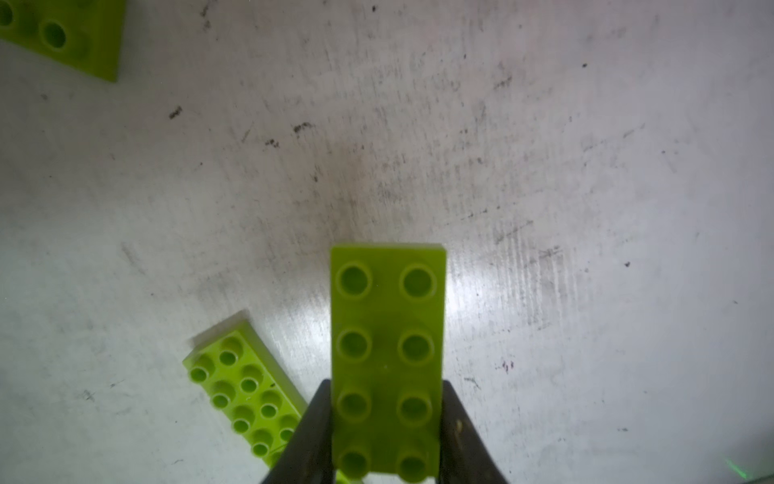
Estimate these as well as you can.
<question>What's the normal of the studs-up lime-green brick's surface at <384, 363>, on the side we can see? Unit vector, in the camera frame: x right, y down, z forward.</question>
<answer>(-0.02, 0.11, -0.99)</answer>
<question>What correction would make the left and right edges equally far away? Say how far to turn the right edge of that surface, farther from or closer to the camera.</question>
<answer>Turn it farther from the camera by 2°.</answer>
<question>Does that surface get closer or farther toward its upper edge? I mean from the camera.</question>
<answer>Closer.</answer>
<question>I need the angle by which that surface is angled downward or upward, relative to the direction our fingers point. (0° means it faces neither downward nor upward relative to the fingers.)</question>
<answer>Upward by 21°.</answer>
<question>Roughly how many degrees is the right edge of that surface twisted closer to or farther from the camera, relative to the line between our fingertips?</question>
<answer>Closer to the camera by 1°.</answer>
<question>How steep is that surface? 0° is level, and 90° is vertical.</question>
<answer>10°.</answer>
